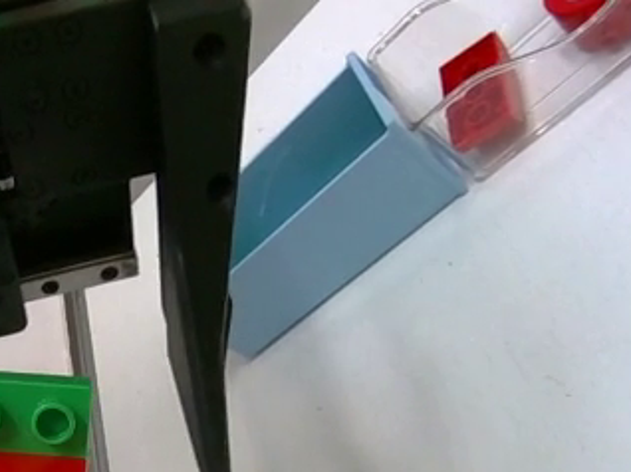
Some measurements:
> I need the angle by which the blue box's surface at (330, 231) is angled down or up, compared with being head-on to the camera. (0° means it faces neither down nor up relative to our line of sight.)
Down by 41 degrees.
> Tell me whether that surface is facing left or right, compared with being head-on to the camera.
Right.
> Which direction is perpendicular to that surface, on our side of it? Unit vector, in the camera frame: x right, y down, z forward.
x=0.31, y=0.62, z=-0.72
